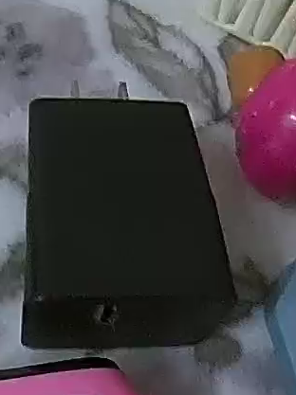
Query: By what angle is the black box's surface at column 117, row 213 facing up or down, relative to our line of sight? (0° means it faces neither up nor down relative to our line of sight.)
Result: up by 31 deg
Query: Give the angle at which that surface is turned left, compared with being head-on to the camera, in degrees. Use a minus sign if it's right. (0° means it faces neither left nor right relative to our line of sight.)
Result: -10
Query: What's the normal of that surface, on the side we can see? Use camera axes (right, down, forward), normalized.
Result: [0.19, -0.53, -0.82]
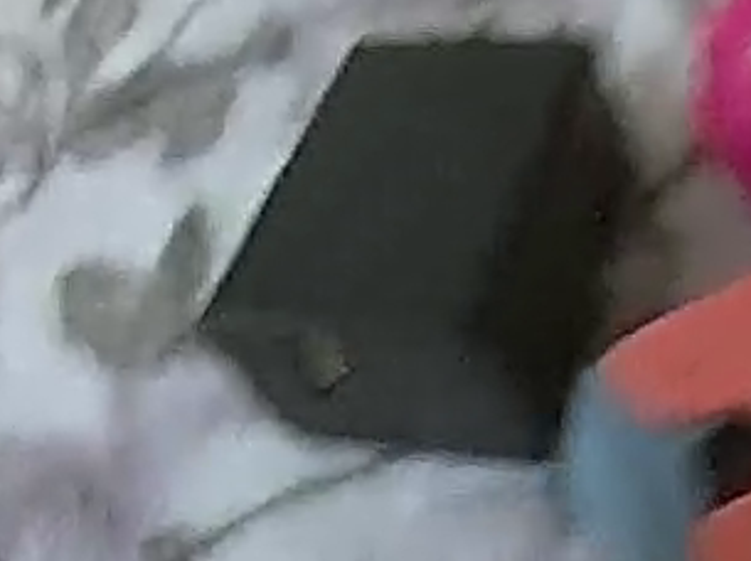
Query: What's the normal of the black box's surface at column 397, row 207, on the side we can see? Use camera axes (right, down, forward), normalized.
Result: [-0.41, -0.58, -0.70]
